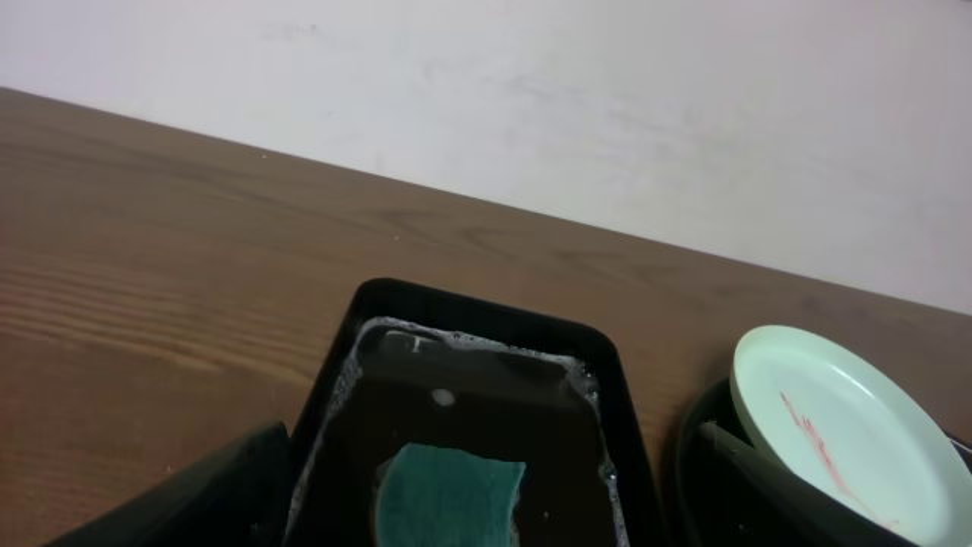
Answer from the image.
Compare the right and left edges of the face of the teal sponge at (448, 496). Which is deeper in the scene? right
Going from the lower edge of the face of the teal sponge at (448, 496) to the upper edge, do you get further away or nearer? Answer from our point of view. further away
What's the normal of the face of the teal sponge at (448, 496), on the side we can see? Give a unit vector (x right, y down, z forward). x=0.27, y=-0.82, z=-0.50
